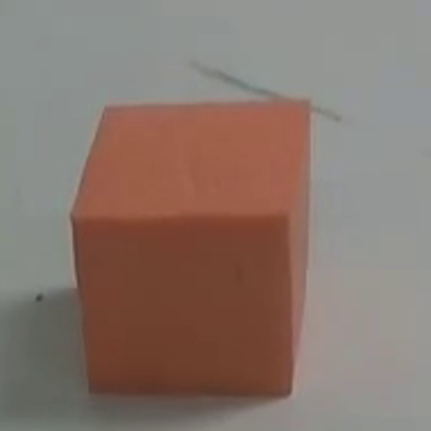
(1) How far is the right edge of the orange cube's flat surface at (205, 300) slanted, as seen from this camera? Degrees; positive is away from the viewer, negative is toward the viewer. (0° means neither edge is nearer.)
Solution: -5
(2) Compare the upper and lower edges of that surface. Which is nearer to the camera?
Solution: The upper edge
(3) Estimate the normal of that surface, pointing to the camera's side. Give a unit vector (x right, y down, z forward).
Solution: [-0.07, 0.55, -0.83]
